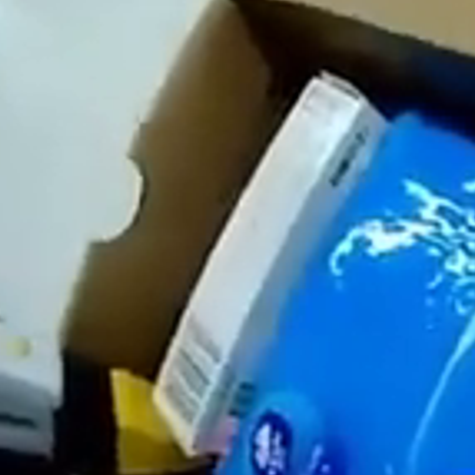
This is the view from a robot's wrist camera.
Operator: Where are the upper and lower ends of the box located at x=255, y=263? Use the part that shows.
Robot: x=356, y=92 and x=176, y=444
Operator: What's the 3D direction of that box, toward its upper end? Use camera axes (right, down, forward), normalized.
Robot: [0.51, -0.86, -0.07]
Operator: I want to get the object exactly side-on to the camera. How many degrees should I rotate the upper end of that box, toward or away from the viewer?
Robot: turn it away from the viewer by 5 deg
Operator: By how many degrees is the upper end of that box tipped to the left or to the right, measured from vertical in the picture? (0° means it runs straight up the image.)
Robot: to the right by 27 deg
